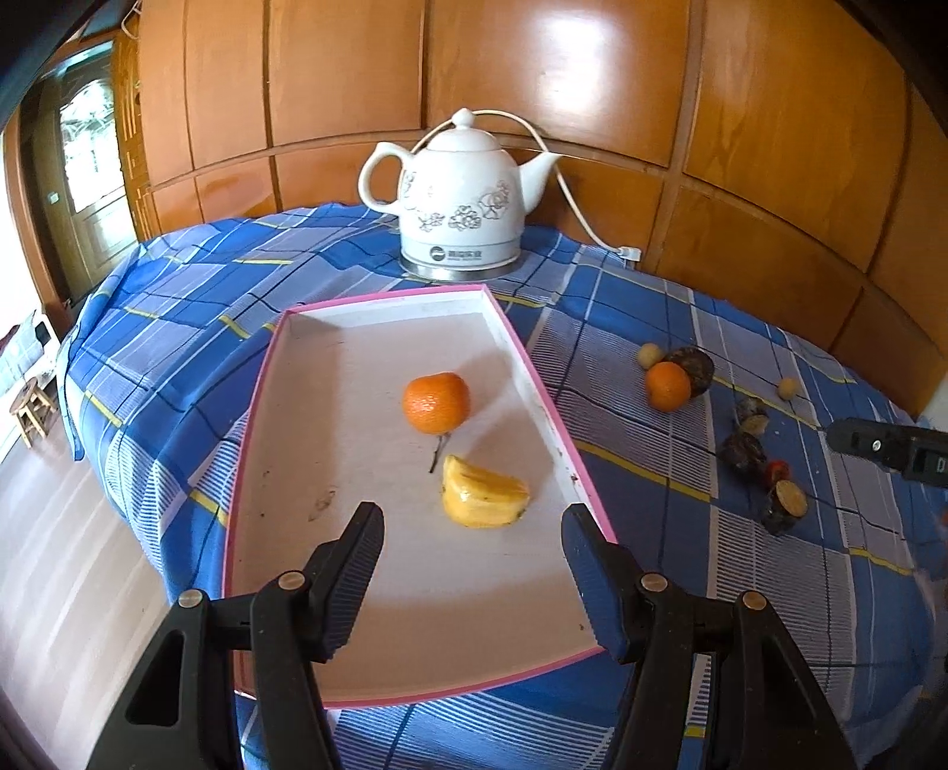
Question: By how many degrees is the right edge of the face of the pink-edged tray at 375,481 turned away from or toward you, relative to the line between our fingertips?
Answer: Away by 1 deg

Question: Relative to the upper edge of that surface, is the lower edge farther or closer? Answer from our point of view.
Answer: Closer

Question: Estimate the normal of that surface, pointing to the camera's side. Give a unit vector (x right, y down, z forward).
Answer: x=0.04, y=-0.73, z=-0.68

